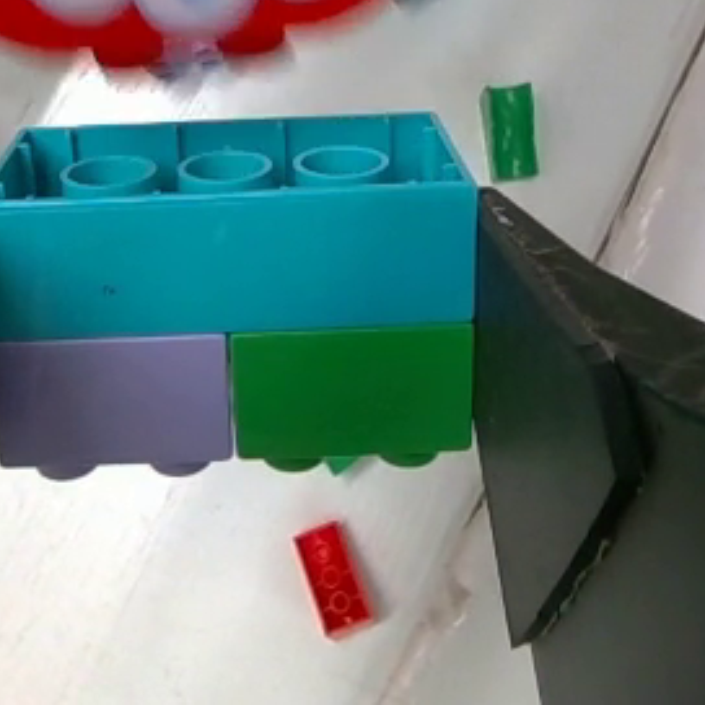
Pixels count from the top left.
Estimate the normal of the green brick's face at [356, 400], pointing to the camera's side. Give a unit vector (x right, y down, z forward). [0.08, 0.55, -0.83]
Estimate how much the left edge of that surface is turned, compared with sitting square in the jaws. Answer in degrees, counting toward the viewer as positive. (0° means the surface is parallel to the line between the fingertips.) 1
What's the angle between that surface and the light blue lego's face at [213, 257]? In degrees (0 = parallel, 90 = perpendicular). 3°
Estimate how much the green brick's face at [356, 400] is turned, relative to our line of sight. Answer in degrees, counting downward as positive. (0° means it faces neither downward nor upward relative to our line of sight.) 36
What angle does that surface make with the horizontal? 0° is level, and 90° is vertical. 32°
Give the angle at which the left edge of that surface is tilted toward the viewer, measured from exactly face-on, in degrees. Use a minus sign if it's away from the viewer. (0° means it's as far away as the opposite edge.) 6
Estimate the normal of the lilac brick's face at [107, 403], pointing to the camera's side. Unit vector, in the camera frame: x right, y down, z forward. [0.08, 0.57, -0.82]
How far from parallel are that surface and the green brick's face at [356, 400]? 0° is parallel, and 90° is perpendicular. 1°
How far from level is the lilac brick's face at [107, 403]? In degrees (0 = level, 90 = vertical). 34°
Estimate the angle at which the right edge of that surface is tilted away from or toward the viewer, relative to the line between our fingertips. away from the viewer by 1°
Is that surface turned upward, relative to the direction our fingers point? yes
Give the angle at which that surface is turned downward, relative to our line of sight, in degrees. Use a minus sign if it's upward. 37
